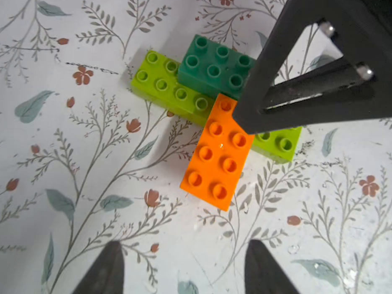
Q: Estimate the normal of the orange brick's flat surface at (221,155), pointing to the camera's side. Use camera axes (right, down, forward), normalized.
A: [-0.03, -0.17, -0.99]
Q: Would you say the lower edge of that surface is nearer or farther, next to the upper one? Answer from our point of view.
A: Nearer
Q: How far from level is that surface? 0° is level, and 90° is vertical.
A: 2°
